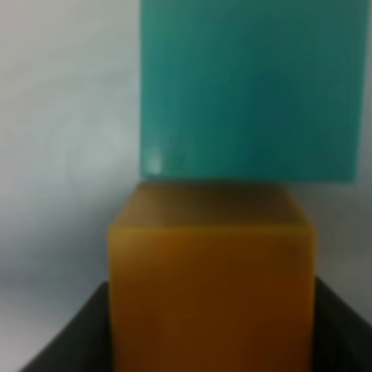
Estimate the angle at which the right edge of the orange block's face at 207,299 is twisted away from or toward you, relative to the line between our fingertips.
1 degree toward
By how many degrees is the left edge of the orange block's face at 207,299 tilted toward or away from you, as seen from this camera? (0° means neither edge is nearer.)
3 degrees toward
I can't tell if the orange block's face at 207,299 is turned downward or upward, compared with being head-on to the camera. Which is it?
down
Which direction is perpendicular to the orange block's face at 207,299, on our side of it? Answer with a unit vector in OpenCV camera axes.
[0.01, 0.22, -0.98]
